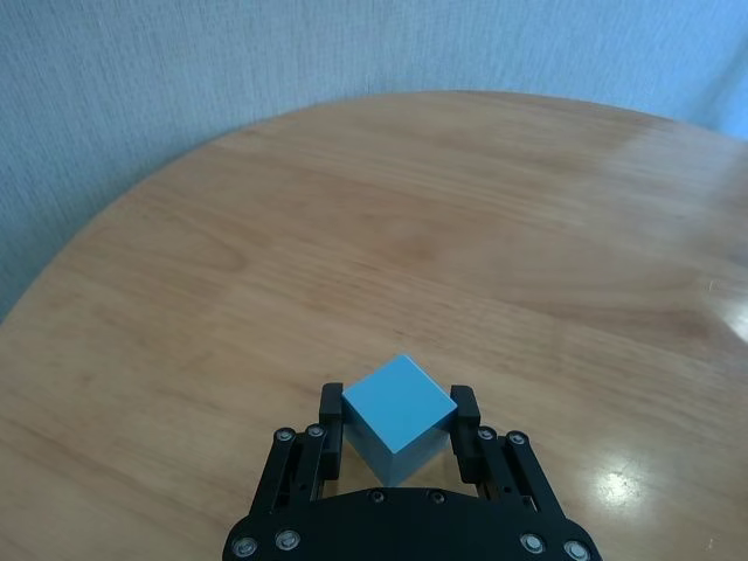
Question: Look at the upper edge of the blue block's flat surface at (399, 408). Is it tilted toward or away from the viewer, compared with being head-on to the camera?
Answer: away from the viewer

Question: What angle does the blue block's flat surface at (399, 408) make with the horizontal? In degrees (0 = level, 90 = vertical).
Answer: 3°

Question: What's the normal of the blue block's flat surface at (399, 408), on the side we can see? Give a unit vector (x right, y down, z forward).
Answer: (0.02, -0.75, -0.66)

